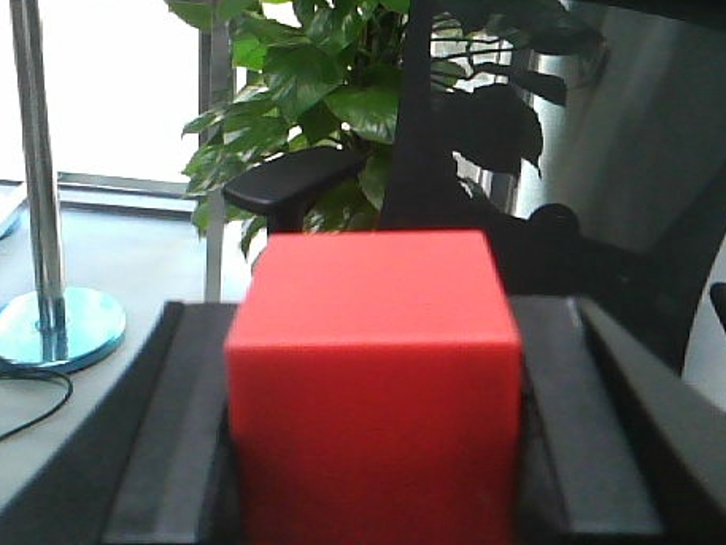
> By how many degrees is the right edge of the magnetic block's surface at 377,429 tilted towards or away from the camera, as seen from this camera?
away from the camera by 1 degree
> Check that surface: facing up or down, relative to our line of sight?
down
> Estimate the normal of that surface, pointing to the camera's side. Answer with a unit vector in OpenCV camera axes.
[0.00, 0.49, -0.87]
